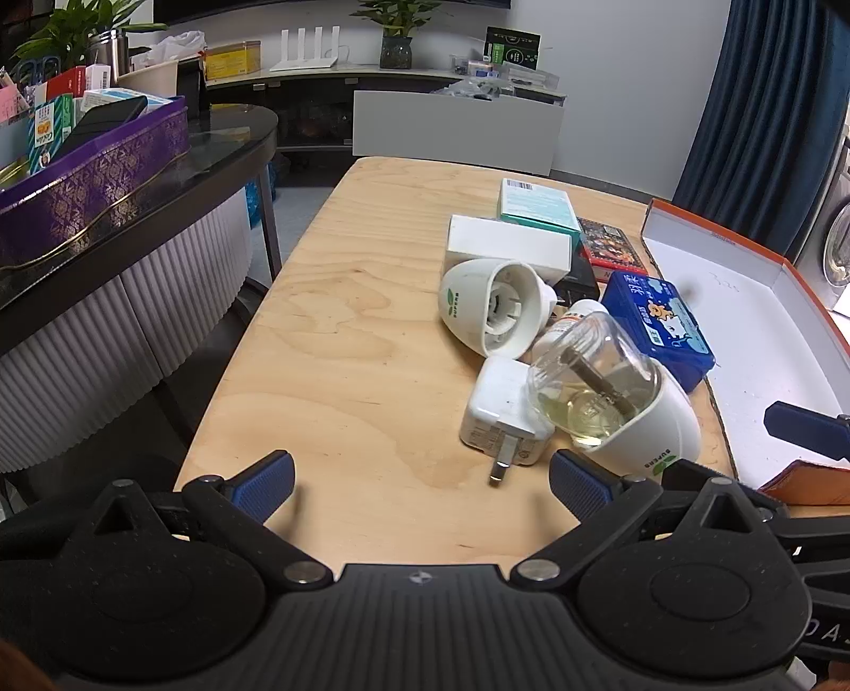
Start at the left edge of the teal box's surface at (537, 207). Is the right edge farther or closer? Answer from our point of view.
Farther
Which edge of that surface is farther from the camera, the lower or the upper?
The upper edge
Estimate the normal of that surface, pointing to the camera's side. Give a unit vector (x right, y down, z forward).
x=0.07, y=-0.72, z=-0.69
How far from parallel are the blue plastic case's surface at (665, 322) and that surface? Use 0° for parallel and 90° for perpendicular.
1 deg
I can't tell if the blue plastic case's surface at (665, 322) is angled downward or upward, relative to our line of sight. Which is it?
Upward
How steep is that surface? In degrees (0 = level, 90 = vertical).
2 deg
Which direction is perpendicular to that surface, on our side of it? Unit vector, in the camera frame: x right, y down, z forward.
x=0.06, y=-0.72, z=-0.69
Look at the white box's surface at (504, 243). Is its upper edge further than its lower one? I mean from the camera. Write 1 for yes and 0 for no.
1
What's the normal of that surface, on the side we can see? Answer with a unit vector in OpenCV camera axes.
x=0.00, y=-0.27, z=-0.96
